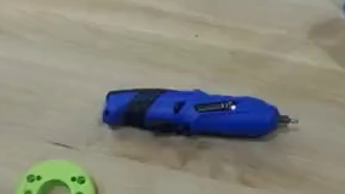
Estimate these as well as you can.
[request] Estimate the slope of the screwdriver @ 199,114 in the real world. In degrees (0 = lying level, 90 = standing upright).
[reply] 5°
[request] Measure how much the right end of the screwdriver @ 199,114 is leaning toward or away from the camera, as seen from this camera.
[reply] Toward by 7°
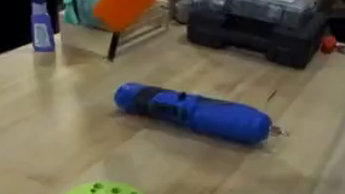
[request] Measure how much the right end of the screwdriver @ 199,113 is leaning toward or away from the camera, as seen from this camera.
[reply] Toward by 17°
